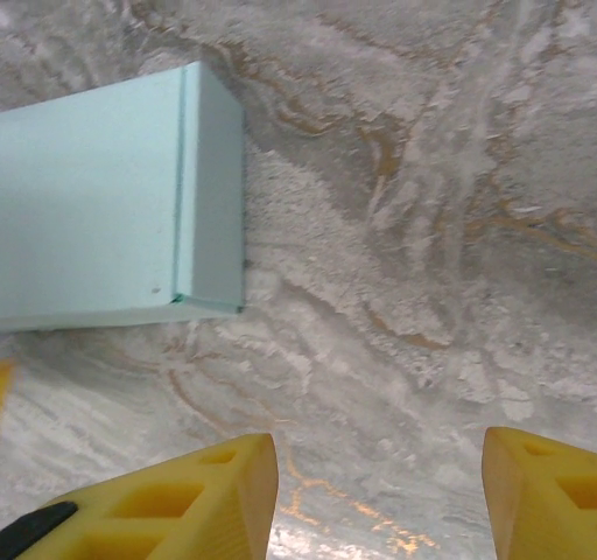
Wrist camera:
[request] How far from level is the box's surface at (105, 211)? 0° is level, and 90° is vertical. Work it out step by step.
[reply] Normal (right, down, forward): x=-0.41, y=-0.12, z=-0.90
Up: x=-0.44, y=-0.13, z=-0.89
Result: 2°.
